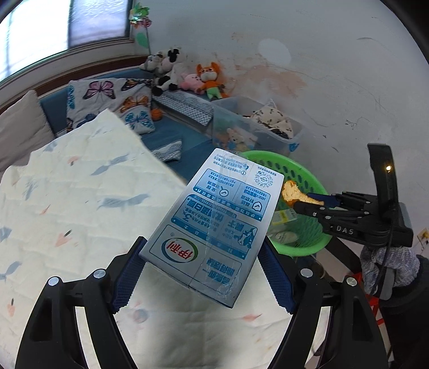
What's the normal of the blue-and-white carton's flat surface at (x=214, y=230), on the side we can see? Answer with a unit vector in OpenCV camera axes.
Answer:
(0.07, -0.59, -0.80)
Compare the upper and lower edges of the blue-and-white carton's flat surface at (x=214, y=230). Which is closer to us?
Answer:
lower
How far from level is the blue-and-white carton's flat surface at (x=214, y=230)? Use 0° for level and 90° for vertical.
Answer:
10 degrees
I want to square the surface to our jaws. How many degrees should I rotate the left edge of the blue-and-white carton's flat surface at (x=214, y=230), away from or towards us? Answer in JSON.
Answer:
{"turn": "none", "degrees": 0}
